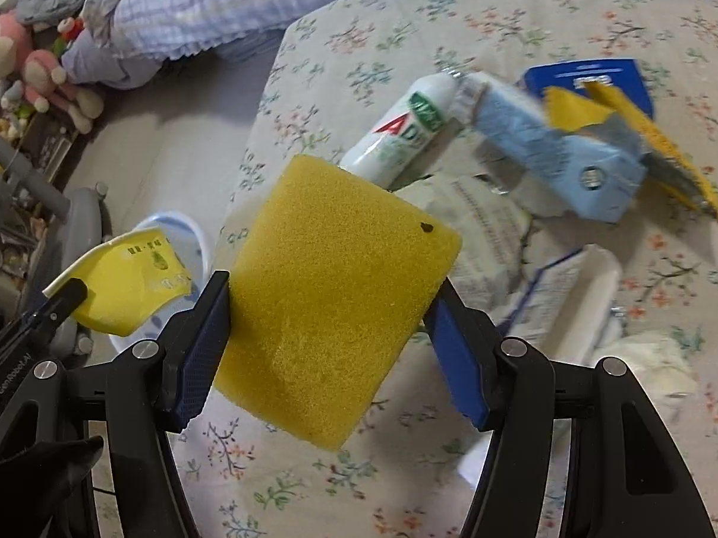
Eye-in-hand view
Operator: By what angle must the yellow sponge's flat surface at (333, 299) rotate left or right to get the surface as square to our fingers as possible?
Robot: Turn it 9° right
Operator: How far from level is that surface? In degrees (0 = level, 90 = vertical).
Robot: 28°
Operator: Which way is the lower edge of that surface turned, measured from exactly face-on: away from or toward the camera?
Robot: Away
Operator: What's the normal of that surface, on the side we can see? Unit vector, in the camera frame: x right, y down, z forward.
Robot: x=-0.07, y=0.09, z=-0.99
